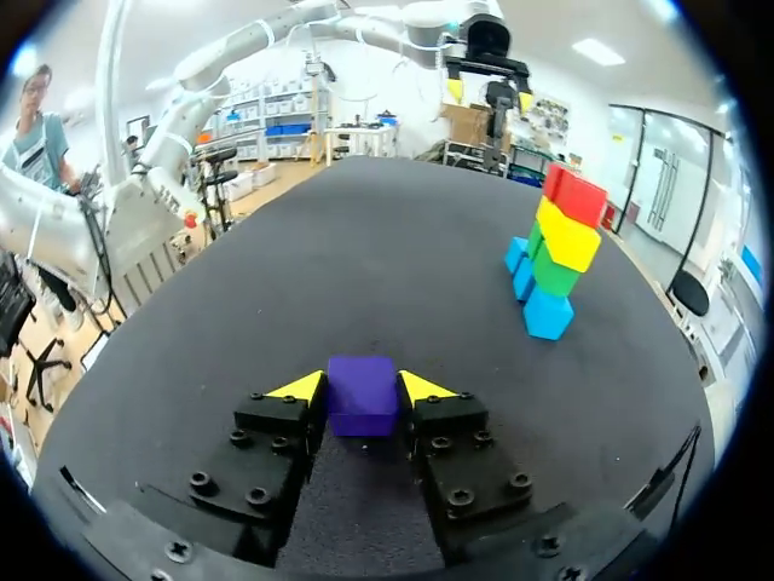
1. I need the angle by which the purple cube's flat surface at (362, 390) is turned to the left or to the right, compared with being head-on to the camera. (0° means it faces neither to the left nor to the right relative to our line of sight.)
To the right by 1°.
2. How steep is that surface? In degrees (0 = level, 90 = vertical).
3°.
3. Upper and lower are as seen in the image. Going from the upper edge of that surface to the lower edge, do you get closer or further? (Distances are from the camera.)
Closer.
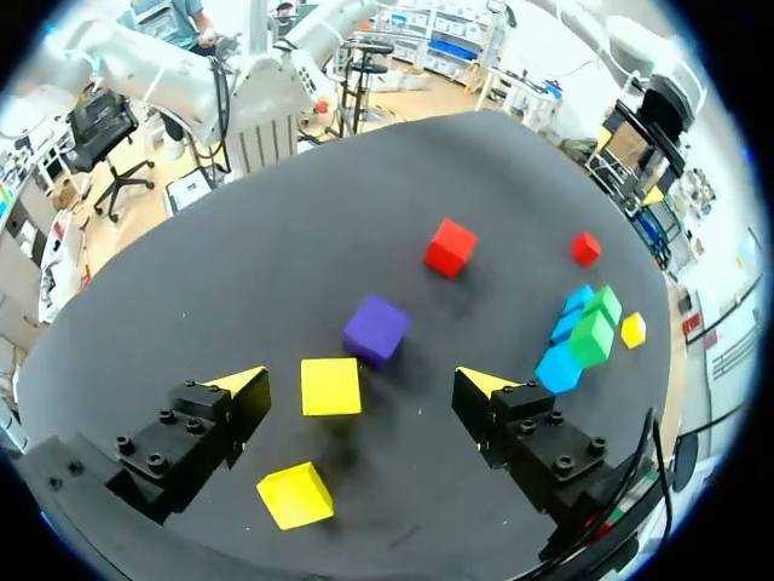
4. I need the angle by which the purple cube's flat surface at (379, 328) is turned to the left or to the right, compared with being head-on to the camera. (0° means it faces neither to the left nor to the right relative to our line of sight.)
To the right by 10°.
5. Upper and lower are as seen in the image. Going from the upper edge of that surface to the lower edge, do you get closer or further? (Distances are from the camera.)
Closer.
